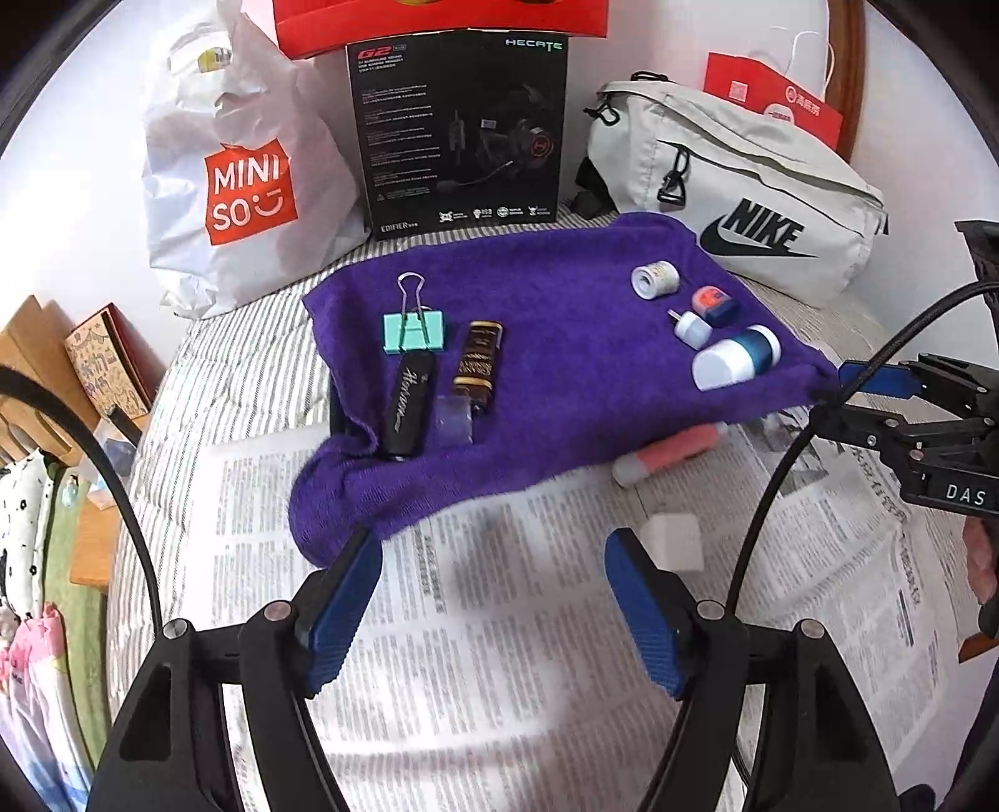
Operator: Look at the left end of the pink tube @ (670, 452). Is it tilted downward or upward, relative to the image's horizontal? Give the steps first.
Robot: Ends: left (613, 477); right (726, 426)
Result: Down
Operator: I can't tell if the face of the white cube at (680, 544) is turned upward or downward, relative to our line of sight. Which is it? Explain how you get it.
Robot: Normal (right, down, forward): x=0.06, y=-0.62, z=-0.78
Result: Up
